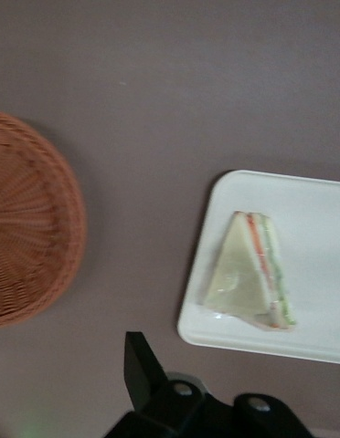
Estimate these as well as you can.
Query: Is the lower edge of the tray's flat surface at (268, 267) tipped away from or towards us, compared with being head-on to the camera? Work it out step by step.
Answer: Normal (right, down, forward): x=0.25, y=0.29, z=-0.92
Result: Away
